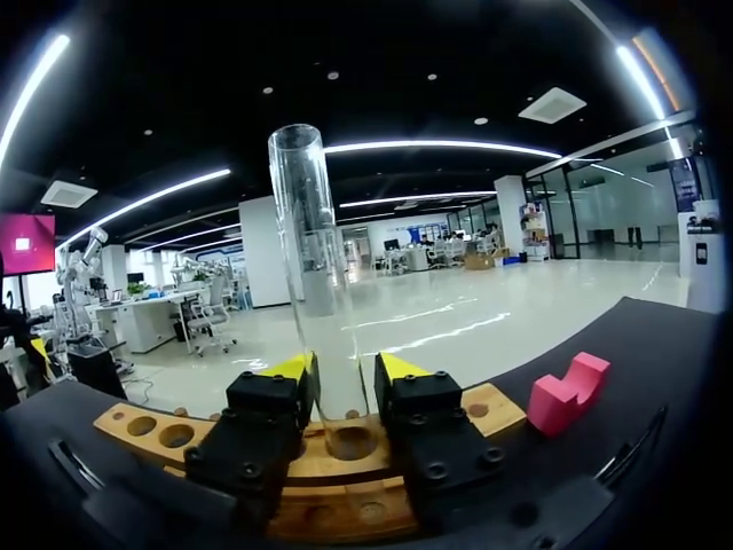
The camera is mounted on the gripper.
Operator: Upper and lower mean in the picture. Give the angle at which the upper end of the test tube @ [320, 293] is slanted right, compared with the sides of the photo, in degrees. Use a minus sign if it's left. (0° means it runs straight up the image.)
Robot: -11
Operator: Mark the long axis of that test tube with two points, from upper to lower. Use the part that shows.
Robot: [293, 125] and [360, 458]
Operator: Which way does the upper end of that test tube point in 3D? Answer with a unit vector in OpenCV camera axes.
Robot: [-0.20, -0.98, 0.02]
